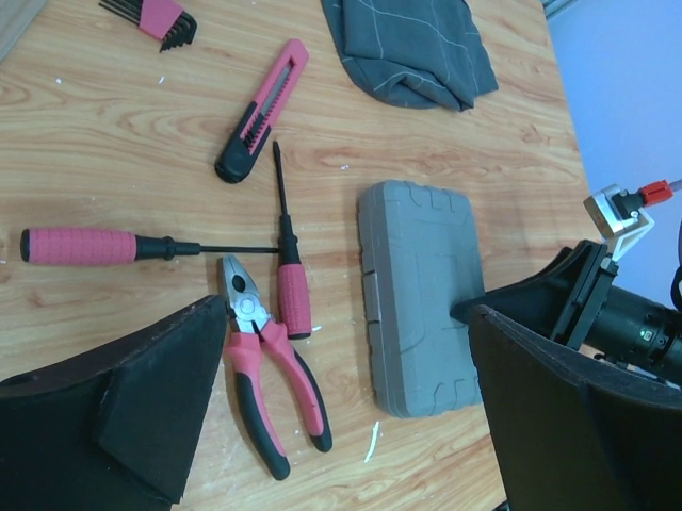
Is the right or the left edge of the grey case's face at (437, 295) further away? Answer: Right
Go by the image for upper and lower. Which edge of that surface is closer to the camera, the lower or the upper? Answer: Lower
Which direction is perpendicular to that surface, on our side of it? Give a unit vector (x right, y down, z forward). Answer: x=0.60, y=-0.18, z=-0.78
